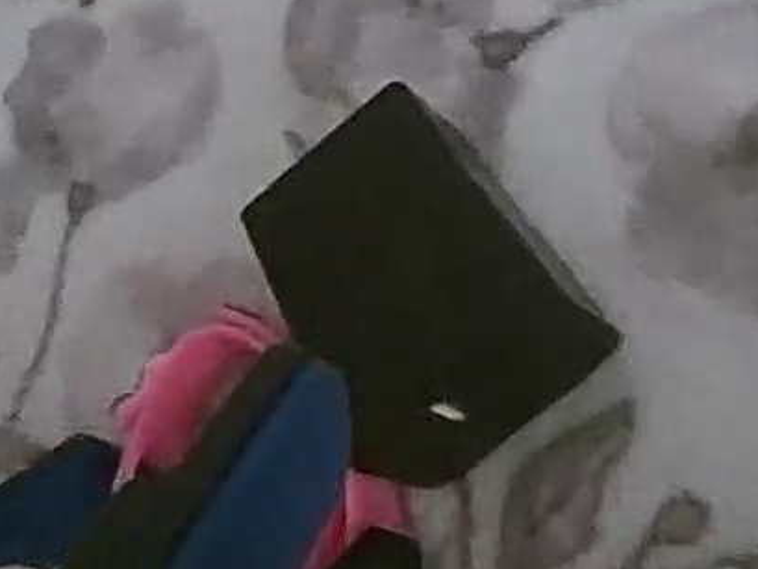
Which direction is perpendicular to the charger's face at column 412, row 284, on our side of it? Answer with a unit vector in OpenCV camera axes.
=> x=-0.50, y=-0.28, z=-0.82
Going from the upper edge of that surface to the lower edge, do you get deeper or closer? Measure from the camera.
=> Closer.
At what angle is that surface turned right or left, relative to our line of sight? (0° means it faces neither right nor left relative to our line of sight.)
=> 30° left.
